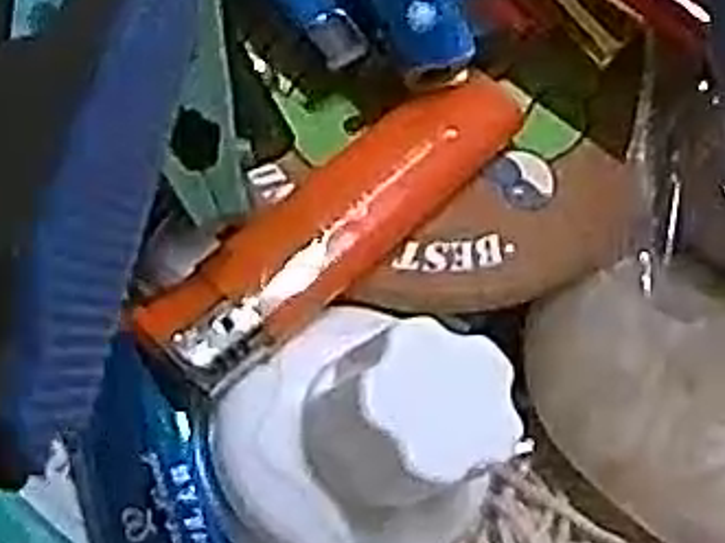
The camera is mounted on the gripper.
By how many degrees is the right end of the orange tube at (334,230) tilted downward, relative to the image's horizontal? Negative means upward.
-38
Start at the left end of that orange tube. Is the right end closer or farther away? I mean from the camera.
farther away
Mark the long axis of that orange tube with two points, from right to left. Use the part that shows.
(509,87) and (155,365)
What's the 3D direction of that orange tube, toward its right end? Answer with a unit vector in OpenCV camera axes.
(0.70, -0.60, 0.38)
